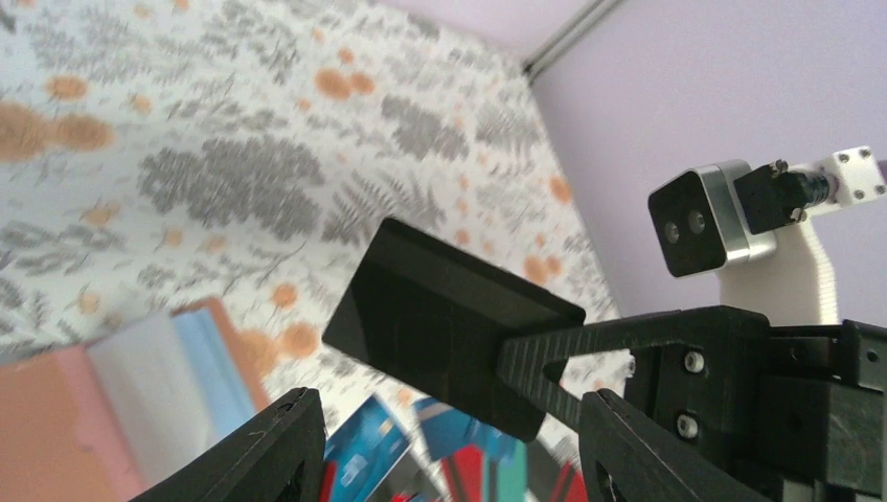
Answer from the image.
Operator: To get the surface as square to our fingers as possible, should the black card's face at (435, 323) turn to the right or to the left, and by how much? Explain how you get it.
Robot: Normal (right, down, forward): x=0.08, y=-0.21, z=-0.97
Fingers: x=0.02, y=-0.42, z=0.91
Result: turn it left by 8 deg
